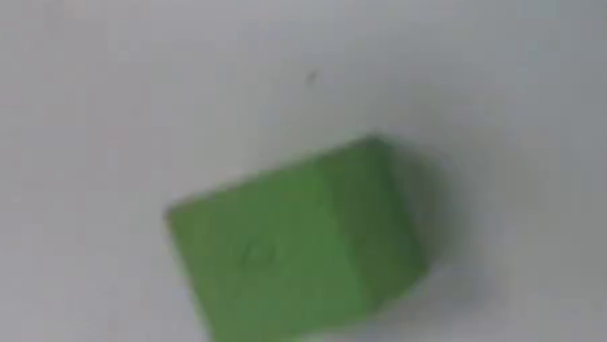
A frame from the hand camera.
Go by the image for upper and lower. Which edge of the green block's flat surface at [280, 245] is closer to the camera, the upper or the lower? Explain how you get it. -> Normal (right, down, forward): x=-0.37, y=0.18, z=-0.91
Result: The upper edge
